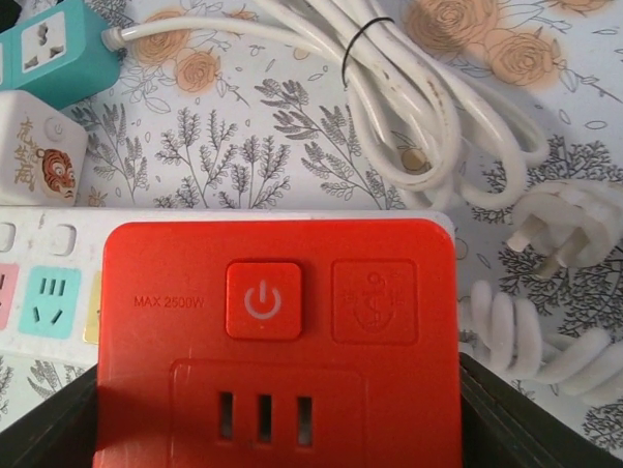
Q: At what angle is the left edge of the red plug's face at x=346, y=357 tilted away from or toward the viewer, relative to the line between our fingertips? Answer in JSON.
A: {"direction": "away", "degrees": 8}
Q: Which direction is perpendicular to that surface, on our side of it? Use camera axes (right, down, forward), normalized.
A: (-0.09, -0.09, -0.99)
